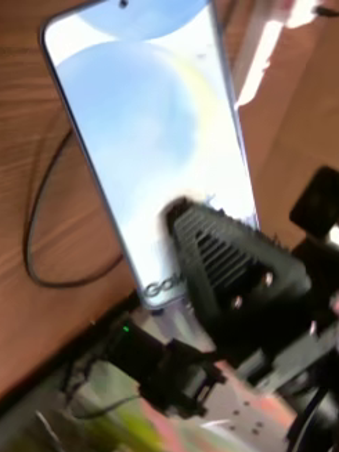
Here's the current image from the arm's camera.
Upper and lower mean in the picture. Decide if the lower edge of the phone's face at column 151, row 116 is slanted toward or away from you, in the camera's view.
Away from me.
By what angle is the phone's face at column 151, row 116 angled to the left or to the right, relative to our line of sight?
To the right by 17°.
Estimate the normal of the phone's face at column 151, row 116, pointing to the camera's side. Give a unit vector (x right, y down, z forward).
x=0.32, y=0.44, z=-0.84
